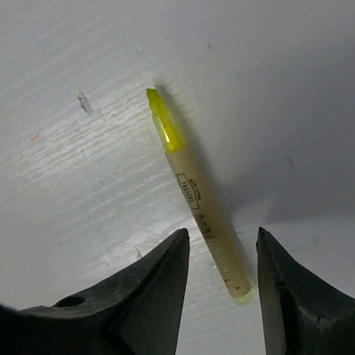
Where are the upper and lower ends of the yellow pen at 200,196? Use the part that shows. 149,89 and 249,301
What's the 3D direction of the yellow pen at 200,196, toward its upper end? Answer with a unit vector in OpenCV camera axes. (-0.42, -0.88, -0.23)
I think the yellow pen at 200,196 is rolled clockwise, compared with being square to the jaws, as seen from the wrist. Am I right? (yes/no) No.
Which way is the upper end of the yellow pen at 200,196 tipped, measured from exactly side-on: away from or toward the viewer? Toward the viewer.
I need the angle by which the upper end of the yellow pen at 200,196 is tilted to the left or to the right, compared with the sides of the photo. To the left by 25 degrees.
